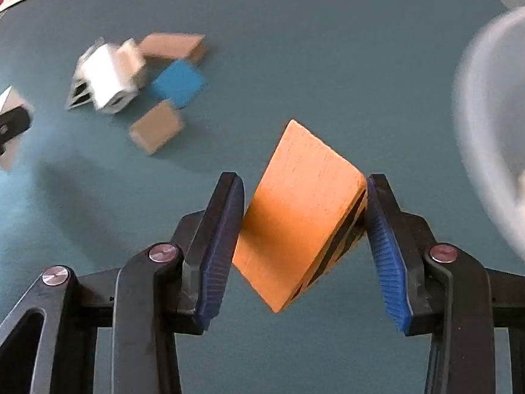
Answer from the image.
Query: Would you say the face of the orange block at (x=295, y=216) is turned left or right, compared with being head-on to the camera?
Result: left
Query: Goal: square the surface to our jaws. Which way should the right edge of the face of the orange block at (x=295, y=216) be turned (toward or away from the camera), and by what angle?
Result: turn it away from the camera by 36°
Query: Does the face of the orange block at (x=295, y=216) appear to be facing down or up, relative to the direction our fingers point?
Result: up
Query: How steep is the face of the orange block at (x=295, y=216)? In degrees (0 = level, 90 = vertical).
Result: 40°
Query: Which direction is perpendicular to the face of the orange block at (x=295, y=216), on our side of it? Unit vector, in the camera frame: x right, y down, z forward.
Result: [-0.66, 0.05, -0.75]
